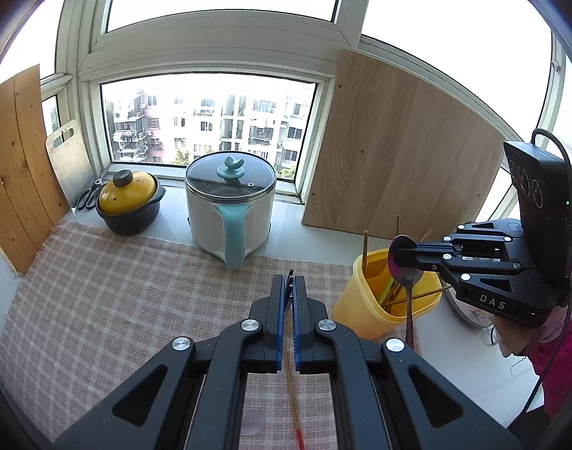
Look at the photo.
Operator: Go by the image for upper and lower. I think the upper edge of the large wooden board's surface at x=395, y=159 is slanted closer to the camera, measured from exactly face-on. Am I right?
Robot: yes
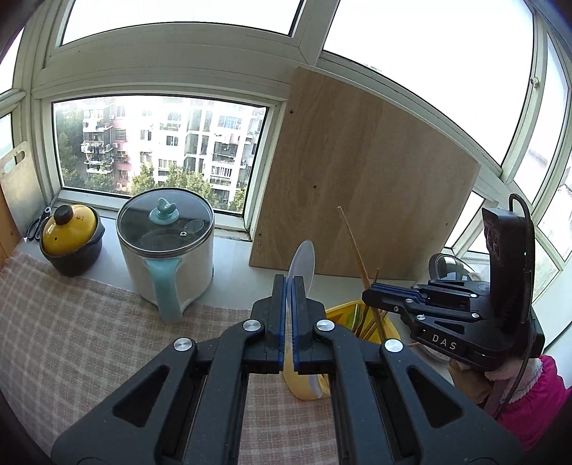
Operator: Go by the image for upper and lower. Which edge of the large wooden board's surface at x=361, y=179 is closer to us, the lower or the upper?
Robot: upper
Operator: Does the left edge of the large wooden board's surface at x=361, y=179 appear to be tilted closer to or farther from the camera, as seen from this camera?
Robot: closer
